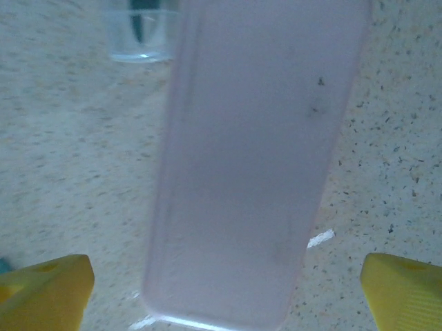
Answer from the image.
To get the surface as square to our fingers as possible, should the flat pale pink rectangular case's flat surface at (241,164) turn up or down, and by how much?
turn it down by 18 degrees
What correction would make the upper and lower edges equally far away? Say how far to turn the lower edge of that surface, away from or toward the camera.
turn it toward the camera by 8 degrees
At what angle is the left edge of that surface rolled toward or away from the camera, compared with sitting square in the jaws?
away from the camera by 4 degrees
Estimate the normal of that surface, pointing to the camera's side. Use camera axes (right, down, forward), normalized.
x=-0.08, y=0.14, z=-0.99
